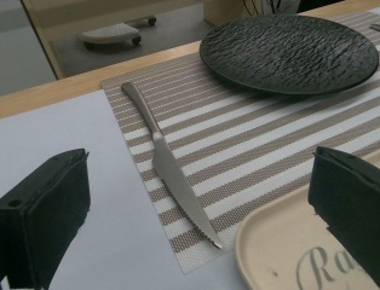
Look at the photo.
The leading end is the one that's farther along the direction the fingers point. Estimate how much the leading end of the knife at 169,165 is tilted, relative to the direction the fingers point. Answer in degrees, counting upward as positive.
26
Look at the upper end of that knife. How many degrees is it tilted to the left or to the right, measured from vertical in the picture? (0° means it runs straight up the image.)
26° to the left
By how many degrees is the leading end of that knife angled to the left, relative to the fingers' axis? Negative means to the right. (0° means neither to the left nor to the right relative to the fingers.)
22
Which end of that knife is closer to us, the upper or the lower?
the lower end
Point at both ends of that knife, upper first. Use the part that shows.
129,80 and 212,253
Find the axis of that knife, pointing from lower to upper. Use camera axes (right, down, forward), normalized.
(-0.39, -0.65, 0.65)
